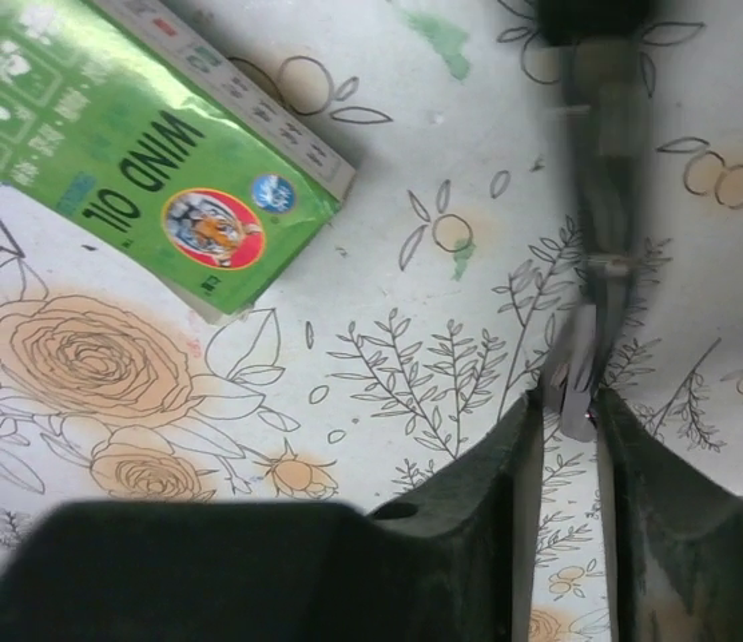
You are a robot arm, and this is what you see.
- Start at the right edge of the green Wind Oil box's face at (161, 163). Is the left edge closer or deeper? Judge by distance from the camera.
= Deeper.
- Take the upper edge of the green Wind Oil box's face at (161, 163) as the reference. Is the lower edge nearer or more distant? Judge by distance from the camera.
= More distant.
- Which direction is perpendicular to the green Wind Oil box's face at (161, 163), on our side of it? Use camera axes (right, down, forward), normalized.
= (-0.13, 0.60, -0.79)
